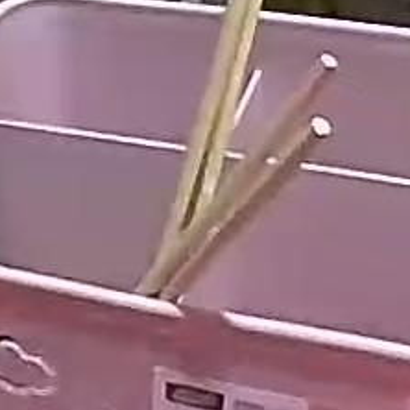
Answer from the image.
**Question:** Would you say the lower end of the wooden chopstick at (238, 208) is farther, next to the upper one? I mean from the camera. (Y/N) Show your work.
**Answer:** Ends: lower (152, 298); upper (323, 118)
Axis, upper to lower (right, down, forward): [-0.47, 0.51, 0.72]
Result: Y

